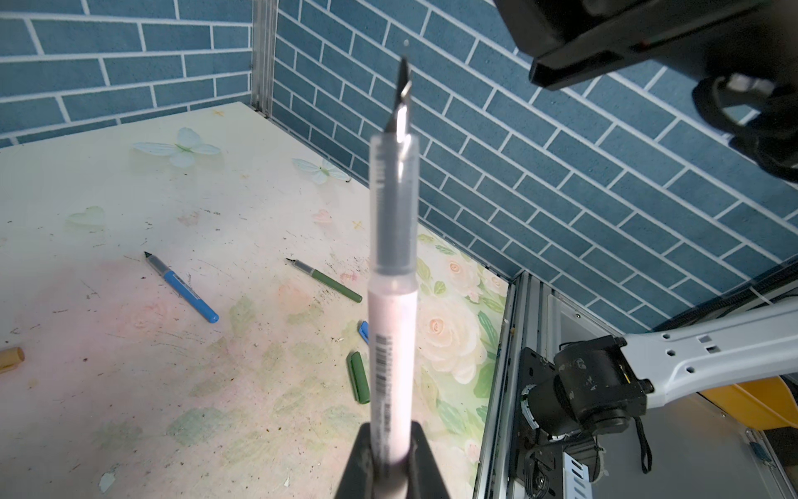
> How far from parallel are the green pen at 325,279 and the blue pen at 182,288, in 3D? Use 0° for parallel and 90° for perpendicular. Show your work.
Ends: right 361,300; left 287,257
Axis, left to right (right, down, forward): (0.88, 0.47, 0.00)
Other ends: left 144,252; right 216,321
Other axis, right to left: (-0.79, -0.59, 0.16)
Result: 13 deg
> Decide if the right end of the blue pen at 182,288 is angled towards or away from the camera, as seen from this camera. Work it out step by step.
Ends: right 216,321; left 144,252
Axis, left to right (right, down, forward): (0.79, 0.59, -0.16)
Result: towards
